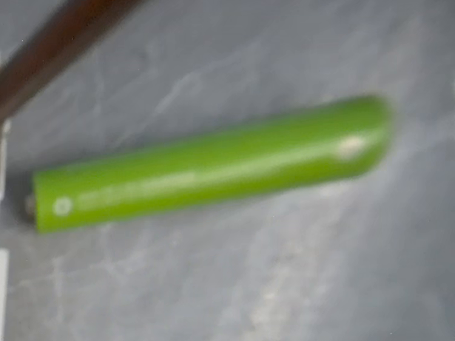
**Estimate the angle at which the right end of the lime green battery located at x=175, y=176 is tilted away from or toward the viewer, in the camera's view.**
24 degrees away.

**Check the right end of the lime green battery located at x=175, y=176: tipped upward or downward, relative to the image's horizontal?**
Up.

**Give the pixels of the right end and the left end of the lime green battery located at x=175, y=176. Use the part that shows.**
x=392, y=129 and x=32, y=207

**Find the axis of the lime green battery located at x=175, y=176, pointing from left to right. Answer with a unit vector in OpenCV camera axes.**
x=0.89, y=-0.09, z=0.45

